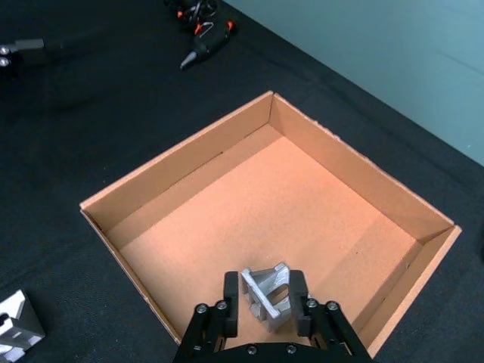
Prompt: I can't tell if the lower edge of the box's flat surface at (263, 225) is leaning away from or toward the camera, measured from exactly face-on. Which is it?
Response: Toward

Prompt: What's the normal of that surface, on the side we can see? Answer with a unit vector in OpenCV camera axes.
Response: [0.07, -0.56, -0.83]

